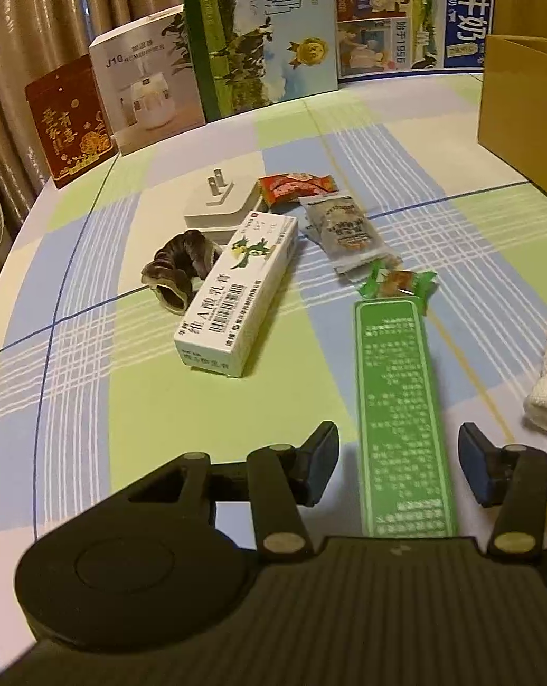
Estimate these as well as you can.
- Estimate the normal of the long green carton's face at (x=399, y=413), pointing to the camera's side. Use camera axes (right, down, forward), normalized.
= [-0.27, -0.62, -0.73]
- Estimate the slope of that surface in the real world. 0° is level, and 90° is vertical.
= 4°
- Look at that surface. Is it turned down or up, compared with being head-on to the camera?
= Up
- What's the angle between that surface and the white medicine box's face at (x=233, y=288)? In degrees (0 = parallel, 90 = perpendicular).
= 11°
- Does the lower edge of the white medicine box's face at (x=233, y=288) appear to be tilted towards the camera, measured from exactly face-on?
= Yes
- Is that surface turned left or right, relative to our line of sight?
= Left
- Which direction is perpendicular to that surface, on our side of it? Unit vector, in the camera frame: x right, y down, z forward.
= [-0.09, -0.59, -0.80]
